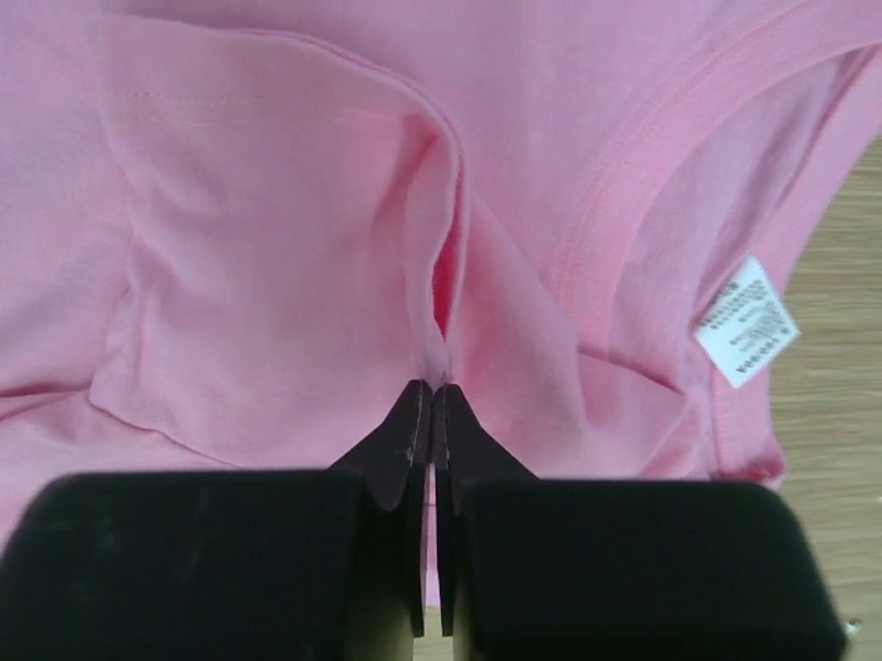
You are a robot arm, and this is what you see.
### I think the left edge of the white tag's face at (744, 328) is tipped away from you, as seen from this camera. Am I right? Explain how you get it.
Normal (right, down, forward): (0.16, 0.35, -0.92)
Result: nope

